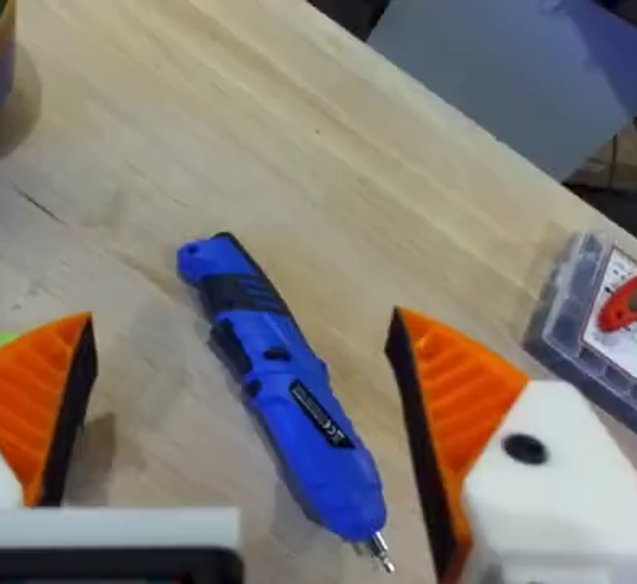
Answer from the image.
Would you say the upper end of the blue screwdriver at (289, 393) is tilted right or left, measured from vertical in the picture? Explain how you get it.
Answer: Ends: upper (201, 235); lower (390, 572)
Result: left
